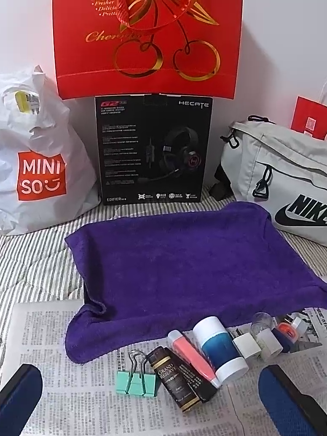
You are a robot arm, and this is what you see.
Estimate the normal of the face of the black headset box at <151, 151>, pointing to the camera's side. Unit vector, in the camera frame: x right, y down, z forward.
x=0.14, y=0.55, z=-0.82

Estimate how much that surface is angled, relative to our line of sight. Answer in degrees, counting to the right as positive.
7

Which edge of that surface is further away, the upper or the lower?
the lower edge

